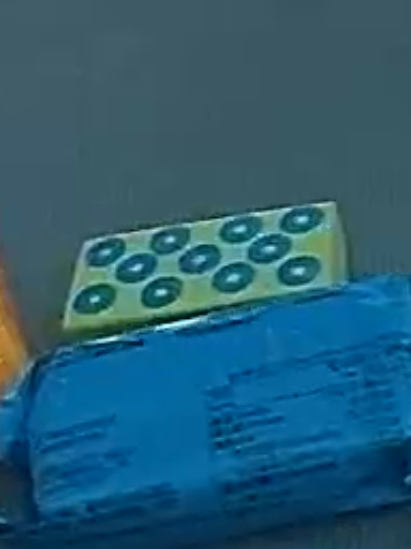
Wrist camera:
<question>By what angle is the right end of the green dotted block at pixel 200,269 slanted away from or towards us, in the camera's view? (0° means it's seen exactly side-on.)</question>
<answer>12° towards.</answer>
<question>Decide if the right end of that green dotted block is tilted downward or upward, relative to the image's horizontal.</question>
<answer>Up.</answer>
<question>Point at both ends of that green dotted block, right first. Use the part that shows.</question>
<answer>348,243 and 54,297</answer>
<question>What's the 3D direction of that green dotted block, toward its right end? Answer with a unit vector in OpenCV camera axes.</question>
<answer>(0.97, -0.16, -0.20)</answer>
